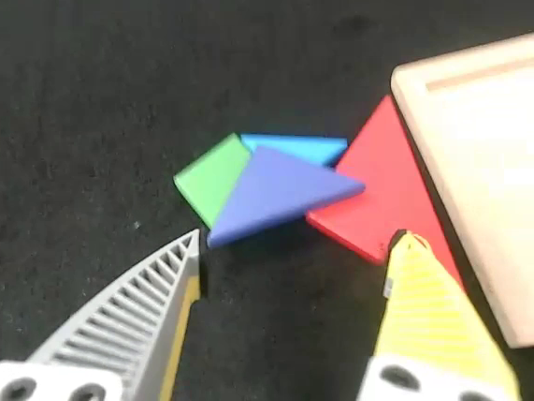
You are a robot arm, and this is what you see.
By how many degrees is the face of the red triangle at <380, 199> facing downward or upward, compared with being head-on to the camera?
Upward by 28°
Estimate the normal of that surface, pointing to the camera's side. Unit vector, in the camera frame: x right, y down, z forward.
x=0.03, y=-0.46, z=-0.89
